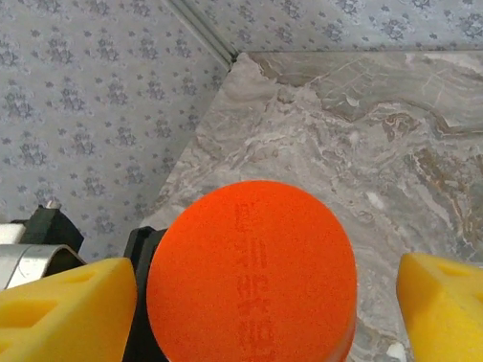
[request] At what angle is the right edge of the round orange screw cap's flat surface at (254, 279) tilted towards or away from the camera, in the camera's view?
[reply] towards the camera by 6 degrees
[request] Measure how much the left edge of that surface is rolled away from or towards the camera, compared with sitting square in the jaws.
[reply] away from the camera by 4 degrees
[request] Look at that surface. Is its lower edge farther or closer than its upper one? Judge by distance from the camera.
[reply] closer
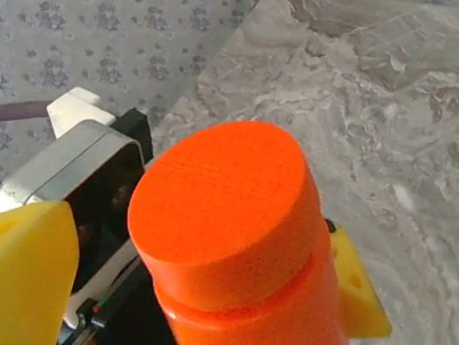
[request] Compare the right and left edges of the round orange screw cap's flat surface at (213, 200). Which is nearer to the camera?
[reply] the right edge
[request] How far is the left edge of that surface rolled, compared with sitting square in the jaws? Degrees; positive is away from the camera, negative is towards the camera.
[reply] 13
